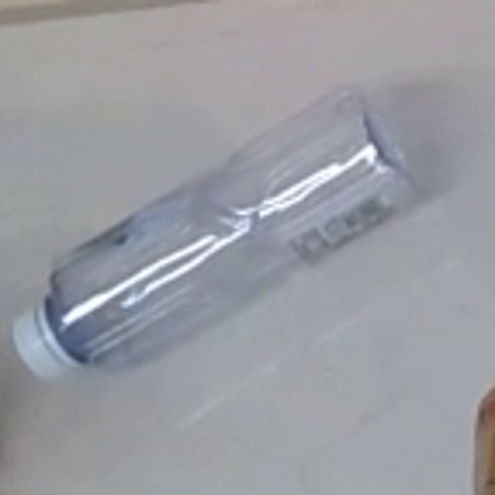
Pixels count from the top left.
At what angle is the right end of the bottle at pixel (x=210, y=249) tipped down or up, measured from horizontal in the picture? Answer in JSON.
{"direction": "up", "degrees": 32}
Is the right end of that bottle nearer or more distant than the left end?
Nearer
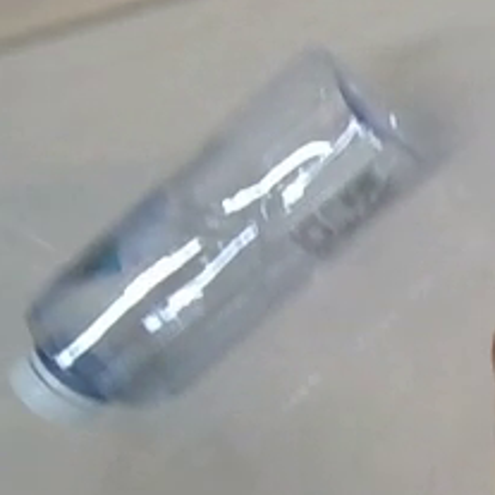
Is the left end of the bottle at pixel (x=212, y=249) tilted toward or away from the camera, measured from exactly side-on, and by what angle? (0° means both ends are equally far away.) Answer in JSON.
{"direction": "away", "degrees": 20}
